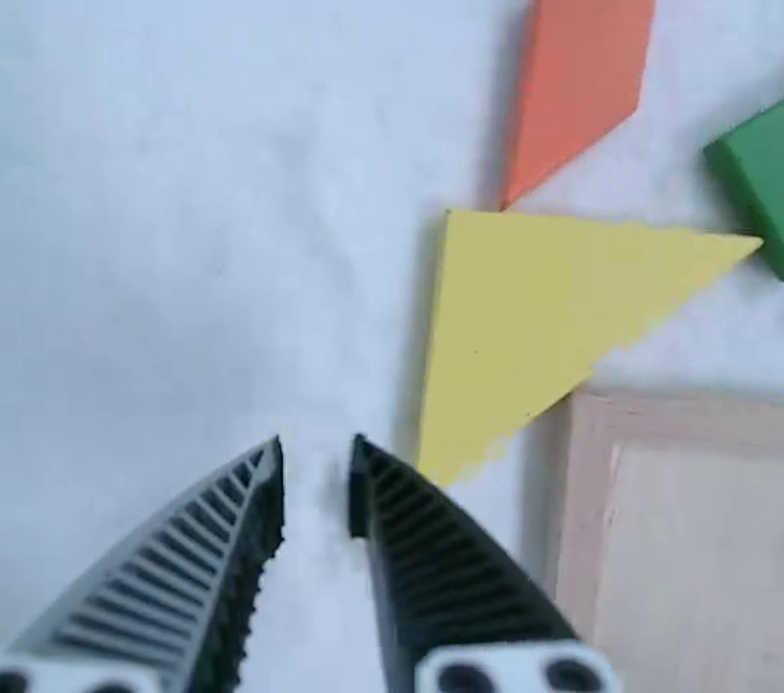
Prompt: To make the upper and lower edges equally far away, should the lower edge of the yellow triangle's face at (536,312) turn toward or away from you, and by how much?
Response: Turn it toward me by 2°

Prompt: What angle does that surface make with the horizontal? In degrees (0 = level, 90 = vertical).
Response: 2°

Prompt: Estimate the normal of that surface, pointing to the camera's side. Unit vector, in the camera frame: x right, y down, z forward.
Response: x=0.04, y=0.08, z=-1.00

